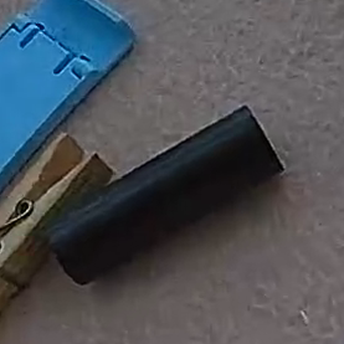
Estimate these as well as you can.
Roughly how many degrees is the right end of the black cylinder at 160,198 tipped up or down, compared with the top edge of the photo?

up by 31 degrees

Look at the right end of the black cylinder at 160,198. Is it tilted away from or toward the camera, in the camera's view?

toward

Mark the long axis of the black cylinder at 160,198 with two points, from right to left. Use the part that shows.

267,135 and 55,263

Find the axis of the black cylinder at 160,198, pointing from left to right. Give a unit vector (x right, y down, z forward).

x=0.85, y=-0.51, z=-0.12

